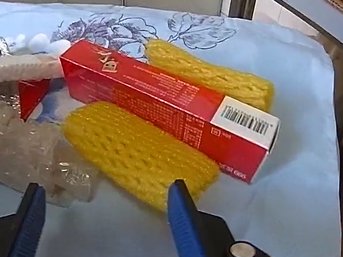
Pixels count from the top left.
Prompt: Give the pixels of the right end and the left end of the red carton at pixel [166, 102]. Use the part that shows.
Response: [270, 150] and [60, 56]

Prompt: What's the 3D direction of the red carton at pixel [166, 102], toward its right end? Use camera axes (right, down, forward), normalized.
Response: x=0.87, y=0.41, z=-0.26

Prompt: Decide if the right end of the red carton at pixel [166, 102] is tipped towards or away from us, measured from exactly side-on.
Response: towards us

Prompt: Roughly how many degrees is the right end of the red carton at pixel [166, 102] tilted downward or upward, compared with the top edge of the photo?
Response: 24 degrees downward

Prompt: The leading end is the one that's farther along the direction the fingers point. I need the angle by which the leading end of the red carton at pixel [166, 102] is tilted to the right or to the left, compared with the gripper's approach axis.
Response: 56 degrees to the left

